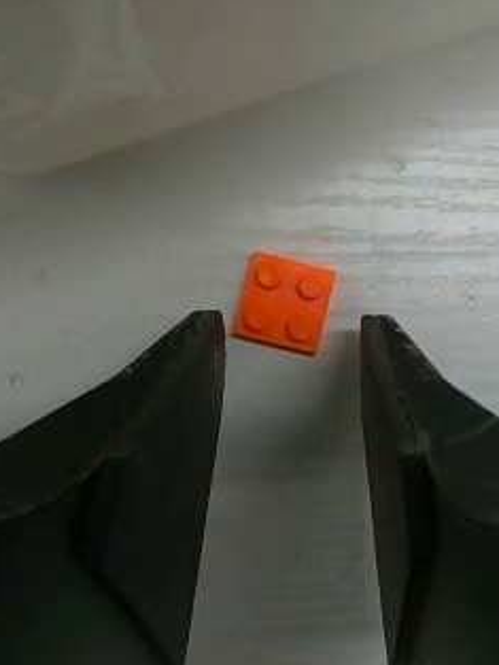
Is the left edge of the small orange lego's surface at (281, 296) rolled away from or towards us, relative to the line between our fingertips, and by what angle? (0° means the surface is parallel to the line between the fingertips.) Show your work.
Normal (right, down, forward): x=-0.01, y=-0.03, z=-1.00
Line between the fingertips: x=0.99, y=0.00, z=-0.10
Result: 5° towards us
